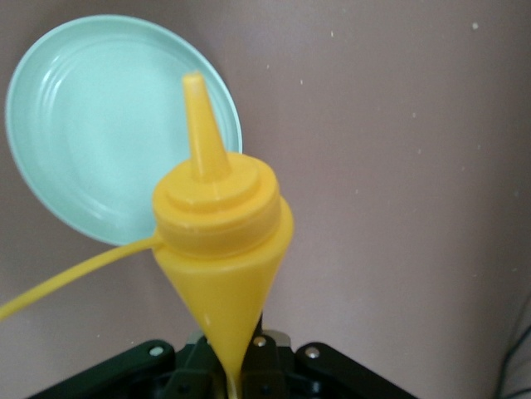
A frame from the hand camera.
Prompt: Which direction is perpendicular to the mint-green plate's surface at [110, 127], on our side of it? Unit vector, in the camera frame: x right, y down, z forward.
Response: x=0.04, y=0.38, z=-0.92

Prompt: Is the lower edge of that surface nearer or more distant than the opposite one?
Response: More distant.

